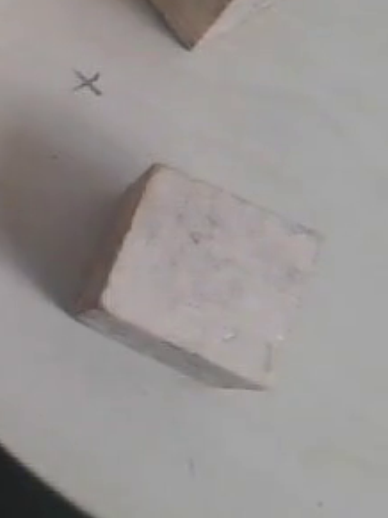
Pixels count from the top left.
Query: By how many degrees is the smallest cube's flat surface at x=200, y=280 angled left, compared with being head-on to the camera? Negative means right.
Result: -14
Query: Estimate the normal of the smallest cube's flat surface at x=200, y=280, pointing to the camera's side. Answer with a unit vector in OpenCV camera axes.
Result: [0.23, -0.12, -0.97]
